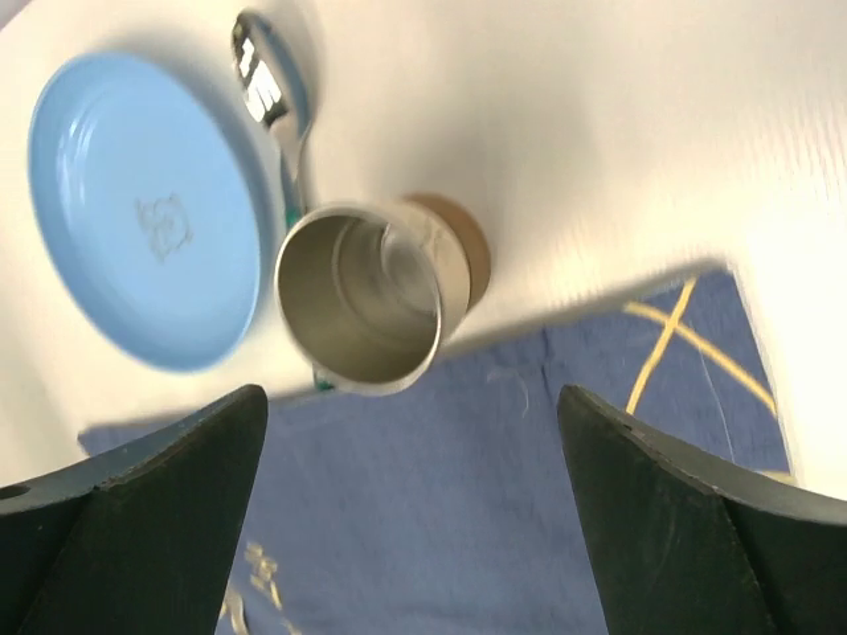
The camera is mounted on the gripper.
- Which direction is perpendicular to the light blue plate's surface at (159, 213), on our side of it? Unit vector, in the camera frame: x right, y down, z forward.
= (-0.39, 0.34, -0.86)
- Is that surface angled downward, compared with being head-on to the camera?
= Yes
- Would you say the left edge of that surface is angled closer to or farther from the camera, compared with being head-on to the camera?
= Farther
